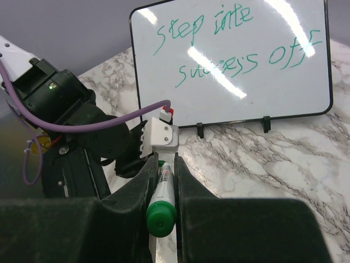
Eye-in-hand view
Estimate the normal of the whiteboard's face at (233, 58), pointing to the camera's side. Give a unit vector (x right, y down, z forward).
(-0.27, 0.09, -0.96)
